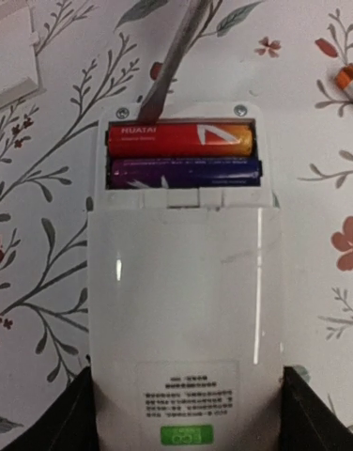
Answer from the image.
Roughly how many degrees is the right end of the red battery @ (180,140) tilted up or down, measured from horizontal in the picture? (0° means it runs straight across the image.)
0 degrees
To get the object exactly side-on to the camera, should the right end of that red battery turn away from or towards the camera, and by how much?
turn it away from the camera by 1 degree
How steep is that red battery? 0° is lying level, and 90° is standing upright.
1 degree
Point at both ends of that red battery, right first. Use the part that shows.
(252,141) and (107,142)
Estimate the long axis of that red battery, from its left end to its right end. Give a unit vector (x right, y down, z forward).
x=1.00, y=0.00, z=-0.03
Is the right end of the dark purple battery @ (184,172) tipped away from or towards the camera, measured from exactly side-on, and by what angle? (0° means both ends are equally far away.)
0 degrees
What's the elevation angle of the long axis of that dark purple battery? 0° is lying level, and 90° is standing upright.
1 degree
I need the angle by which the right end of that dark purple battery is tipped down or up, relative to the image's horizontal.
up by 1 degree
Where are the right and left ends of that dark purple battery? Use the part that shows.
(260,171) and (108,175)
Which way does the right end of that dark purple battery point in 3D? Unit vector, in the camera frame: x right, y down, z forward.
x=1.00, y=-0.02, z=-0.03
